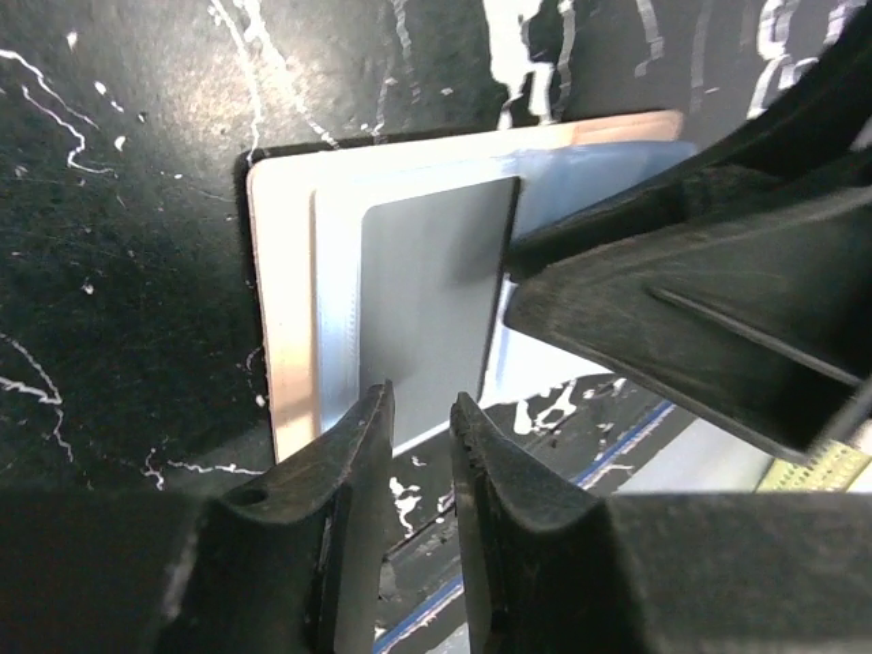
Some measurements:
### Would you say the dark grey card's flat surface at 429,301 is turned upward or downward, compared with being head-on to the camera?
Downward.

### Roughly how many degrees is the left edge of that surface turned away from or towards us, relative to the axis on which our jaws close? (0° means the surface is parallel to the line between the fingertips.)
36° towards us.

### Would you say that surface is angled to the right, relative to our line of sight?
Yes.

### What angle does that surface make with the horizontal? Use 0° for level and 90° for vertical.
1°.

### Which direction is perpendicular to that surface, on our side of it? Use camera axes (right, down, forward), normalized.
x=0.60, y=0.47, z=-0.65

